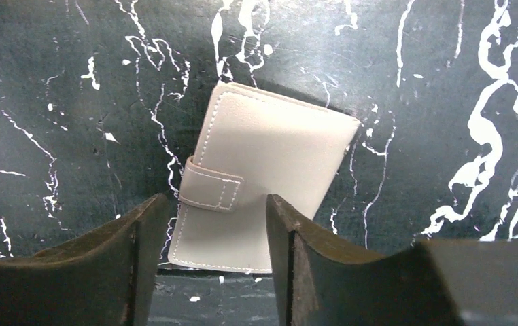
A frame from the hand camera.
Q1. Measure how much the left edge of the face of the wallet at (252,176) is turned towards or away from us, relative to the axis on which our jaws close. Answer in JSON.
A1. {"direction": "towards", "degrees": 4}

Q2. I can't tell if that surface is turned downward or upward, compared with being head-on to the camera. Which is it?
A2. Down.

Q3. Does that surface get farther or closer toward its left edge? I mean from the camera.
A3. Closer.

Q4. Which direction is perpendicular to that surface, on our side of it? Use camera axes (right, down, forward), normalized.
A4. x=0.17, y=0.41, z=-0.90

